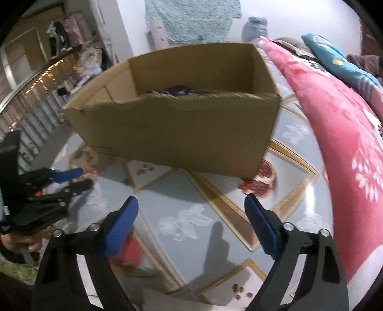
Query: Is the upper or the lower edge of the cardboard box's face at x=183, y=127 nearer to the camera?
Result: The upper edge
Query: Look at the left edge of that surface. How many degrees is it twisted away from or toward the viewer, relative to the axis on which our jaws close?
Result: 16° away from the viewer
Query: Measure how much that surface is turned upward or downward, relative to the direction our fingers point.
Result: 43° downward
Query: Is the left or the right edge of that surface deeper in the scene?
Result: The left edge
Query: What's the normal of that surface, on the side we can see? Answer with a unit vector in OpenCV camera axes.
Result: x=-0.27, y=0.80, z=-0.53
